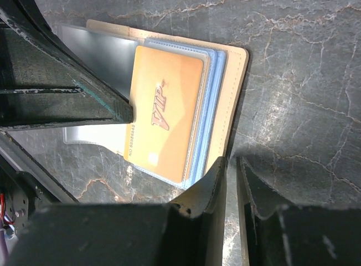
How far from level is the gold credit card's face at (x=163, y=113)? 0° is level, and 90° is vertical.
7 deg.
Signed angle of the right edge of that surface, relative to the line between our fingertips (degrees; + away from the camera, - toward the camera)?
-23
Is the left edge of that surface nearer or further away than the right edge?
Further away.
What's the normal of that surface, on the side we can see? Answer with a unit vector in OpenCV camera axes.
x=-0.57, y=0.16, z=-0.80
